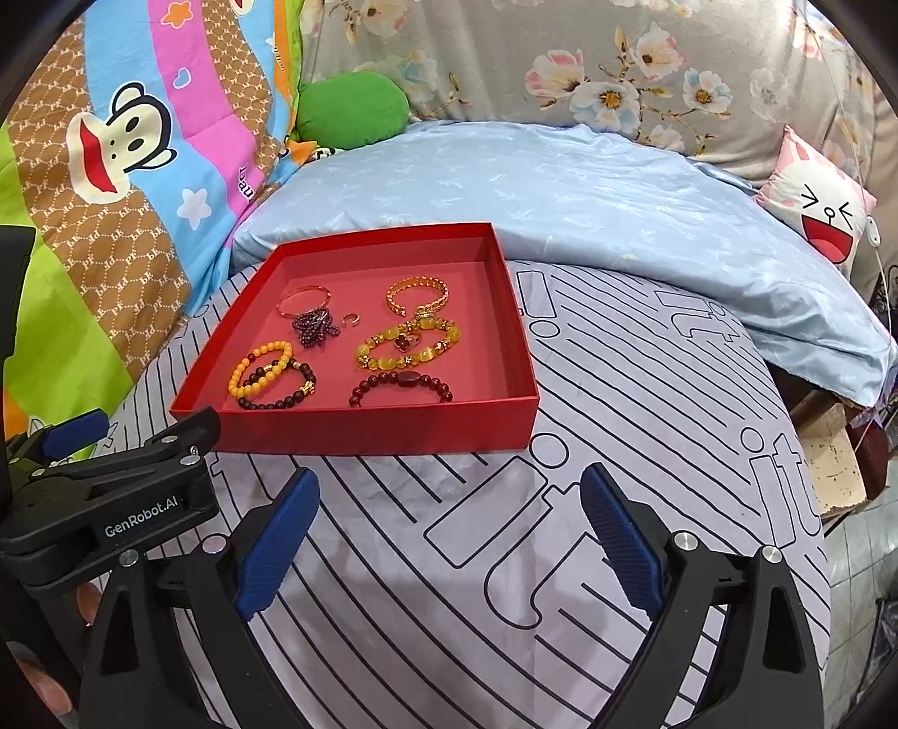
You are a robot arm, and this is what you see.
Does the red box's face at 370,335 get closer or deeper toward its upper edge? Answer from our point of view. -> deeper
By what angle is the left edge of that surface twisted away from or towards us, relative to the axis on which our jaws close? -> 2° away
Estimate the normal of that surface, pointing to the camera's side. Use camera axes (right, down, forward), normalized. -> x=-0.04, y=-0.70, z=-0.71
